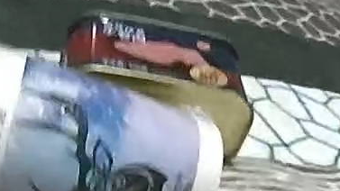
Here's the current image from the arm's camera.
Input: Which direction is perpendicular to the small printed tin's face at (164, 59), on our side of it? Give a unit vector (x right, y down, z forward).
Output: [0.28, -0.80, -0.53]
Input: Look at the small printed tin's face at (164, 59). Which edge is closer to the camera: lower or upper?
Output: lower
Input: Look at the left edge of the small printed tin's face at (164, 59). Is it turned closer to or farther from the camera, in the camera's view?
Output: closer
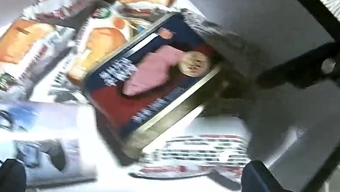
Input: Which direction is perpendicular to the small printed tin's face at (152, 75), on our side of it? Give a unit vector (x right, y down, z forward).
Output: [-0.05, -0.37, -0.93]
